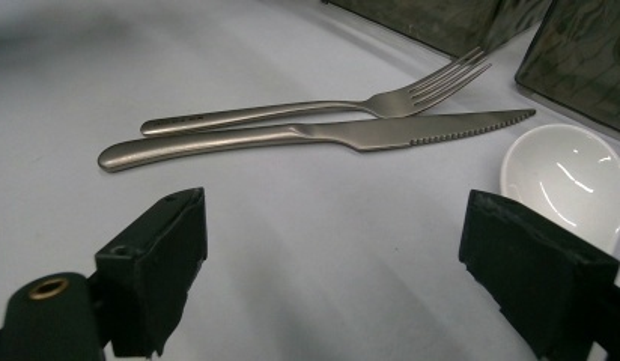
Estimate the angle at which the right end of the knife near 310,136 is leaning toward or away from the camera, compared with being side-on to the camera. Toward by 3°.
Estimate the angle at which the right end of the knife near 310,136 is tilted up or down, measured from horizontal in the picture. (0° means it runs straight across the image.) Up by 4°.
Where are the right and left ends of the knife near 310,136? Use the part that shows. 534,121 and 96,150
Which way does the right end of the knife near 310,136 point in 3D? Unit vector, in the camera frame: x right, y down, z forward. (1.00, -0.06, -0.05)
